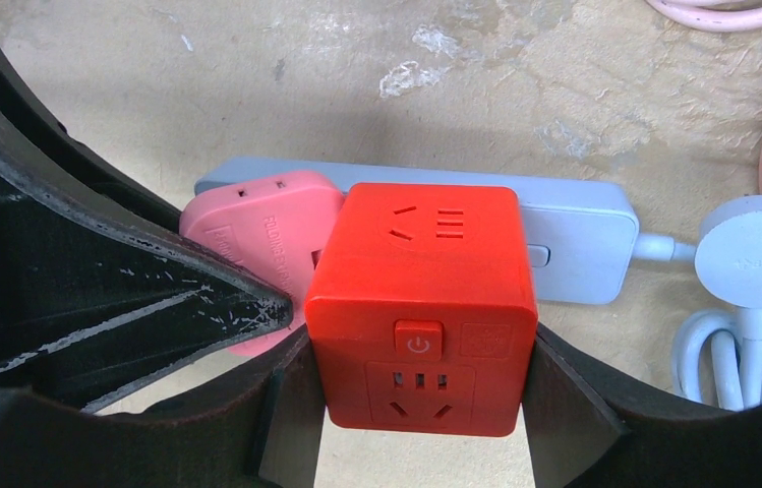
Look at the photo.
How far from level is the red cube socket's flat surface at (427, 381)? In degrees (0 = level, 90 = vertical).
26°.
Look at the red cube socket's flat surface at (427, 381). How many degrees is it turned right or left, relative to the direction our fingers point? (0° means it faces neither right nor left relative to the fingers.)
Left by 2°.
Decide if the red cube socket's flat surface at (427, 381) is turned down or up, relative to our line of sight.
Down.
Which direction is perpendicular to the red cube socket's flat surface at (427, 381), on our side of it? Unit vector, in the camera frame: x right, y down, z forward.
[-0.13, 0.53, -0.84]
